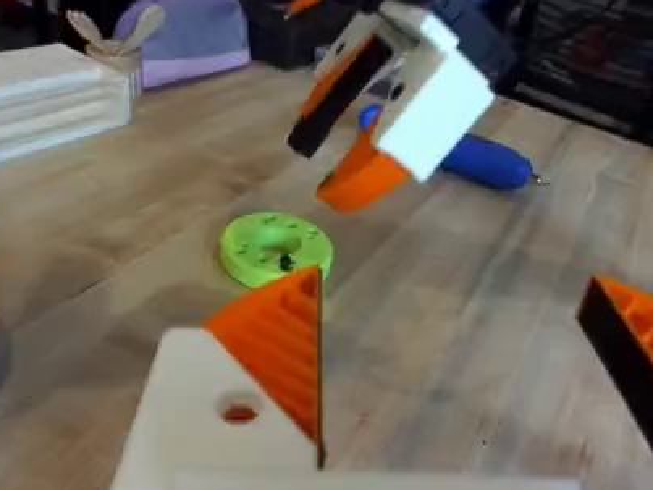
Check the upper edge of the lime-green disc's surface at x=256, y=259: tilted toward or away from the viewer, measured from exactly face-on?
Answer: Away from the viewer.
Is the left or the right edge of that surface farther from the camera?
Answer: The right edge.
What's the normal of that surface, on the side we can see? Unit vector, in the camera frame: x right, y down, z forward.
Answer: (0.16, -0.81, -0.56)
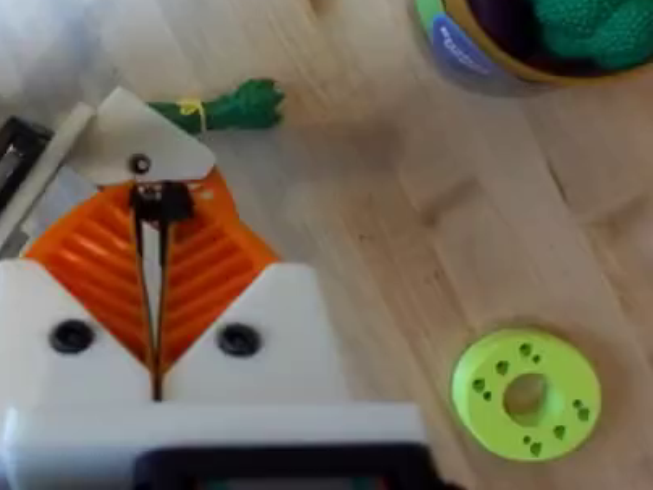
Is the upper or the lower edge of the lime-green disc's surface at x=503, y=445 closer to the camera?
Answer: The upper edge.
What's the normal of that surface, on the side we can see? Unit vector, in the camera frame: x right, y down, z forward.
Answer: (0.22, 0.13, -0.97)
